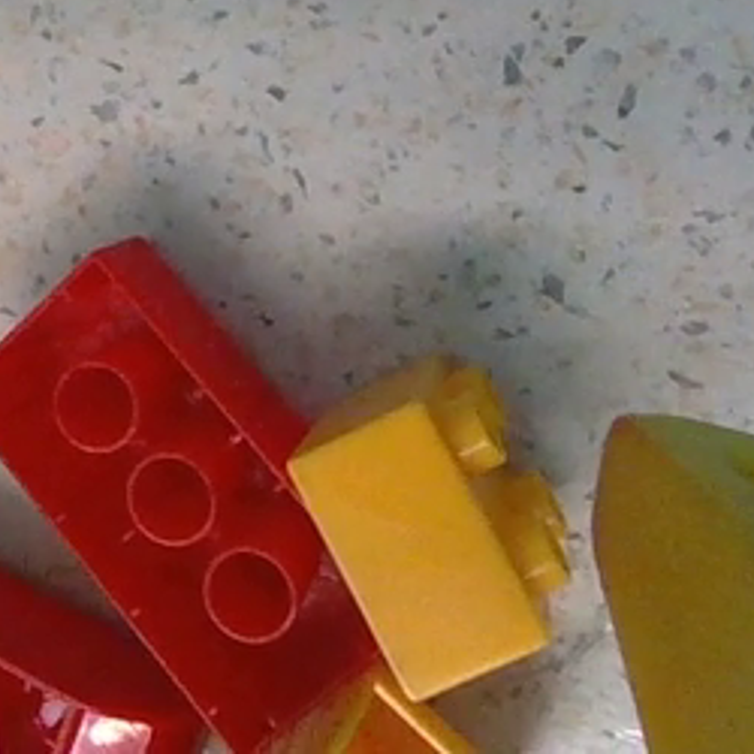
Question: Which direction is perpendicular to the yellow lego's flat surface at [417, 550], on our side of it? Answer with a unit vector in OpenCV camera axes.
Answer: [-0.12, 0.23, -0.97]

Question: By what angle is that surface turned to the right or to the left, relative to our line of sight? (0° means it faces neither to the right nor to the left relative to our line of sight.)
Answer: 6 degrees left

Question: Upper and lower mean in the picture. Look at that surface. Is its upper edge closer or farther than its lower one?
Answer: Closer

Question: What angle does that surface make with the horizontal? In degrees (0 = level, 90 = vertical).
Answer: 1 degree

